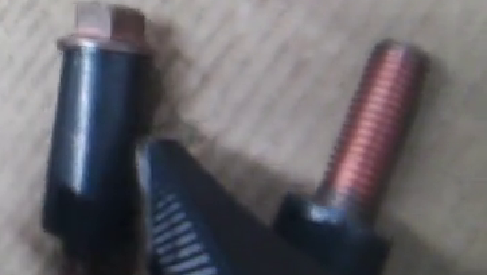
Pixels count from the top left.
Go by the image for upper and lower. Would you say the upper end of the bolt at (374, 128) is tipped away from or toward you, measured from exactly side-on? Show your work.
Ends: upper (402, 42); lower (347, 215)
Axis, lower to upper (right, down, forward): (0.35, -0.93, 0.10)
Result: away from me
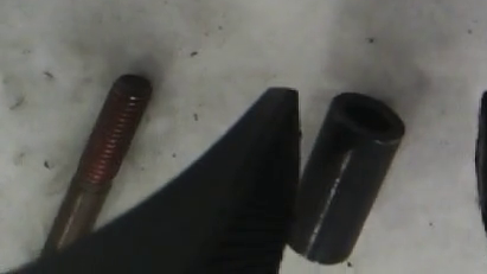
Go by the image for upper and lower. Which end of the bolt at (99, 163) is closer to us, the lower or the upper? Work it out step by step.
Ends: lower (56, 260); upper (139, 76)
Axis, upper to lower (right, down, forward): (-0.37, 0.78, 0.50)
Result: the upper end
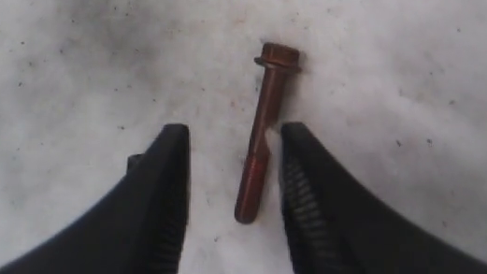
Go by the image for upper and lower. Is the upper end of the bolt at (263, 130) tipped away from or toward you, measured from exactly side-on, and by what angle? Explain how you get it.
Ends: upper (283, 45); lower (241, 223)
Axis, lower to upper (right, down, forward): (0.23, -0.94, -0.27)
Result: 15 deg toward me
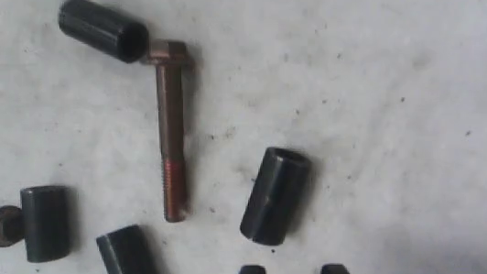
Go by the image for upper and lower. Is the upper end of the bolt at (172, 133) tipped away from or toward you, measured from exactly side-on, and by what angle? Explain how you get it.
Ends: upper (168, 41); lower (176, 222)
Axis, lower to upper (right, down, forward): (-0.01, -0.99, -0.13)
Result: 7 deg toward me
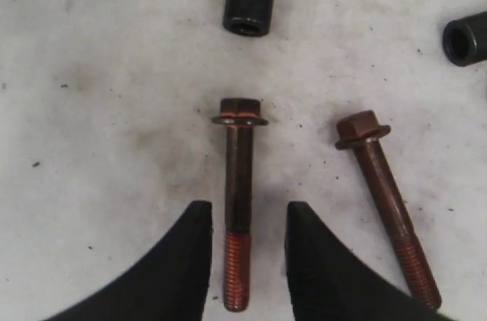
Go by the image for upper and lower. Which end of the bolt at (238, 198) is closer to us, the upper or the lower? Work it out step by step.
Ends: lower (237, 311); upper (239, 98)
Axis, upper to lower (right, down, forward): (-0.01, 1.00, 0.09)
Result: the upper end
